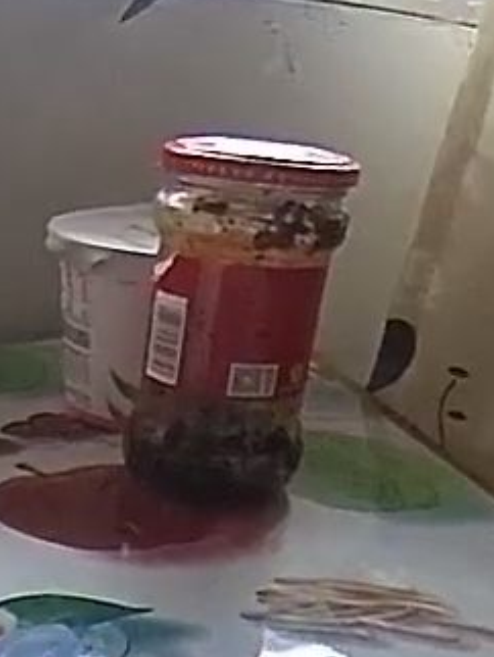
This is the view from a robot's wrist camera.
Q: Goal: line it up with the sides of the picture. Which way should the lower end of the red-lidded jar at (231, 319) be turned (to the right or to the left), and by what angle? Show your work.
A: Ends: lower (207, 503); upper (259, 138)
Result: Turn it to the right by 8 degrees.
